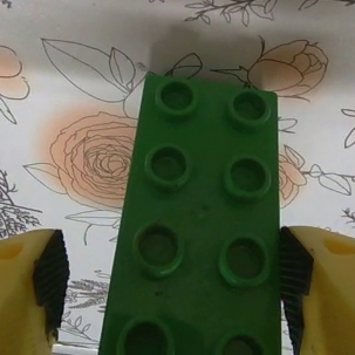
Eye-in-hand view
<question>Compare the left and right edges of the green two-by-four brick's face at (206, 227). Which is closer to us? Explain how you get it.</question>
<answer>Normal (right, down, forward): x=0.09, y=-0.32, z=-0.94
Result: The left edge.</answer>
